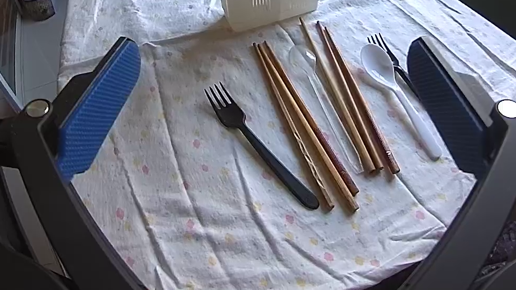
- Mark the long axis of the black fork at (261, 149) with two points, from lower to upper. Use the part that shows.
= (317, 207) and (208, 86)
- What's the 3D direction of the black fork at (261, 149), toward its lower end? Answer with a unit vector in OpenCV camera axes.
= [0.58, 0.71, -0.40]
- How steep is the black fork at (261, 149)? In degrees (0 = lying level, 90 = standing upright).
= 0°
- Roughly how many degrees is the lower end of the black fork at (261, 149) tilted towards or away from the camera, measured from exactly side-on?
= towards by 24°
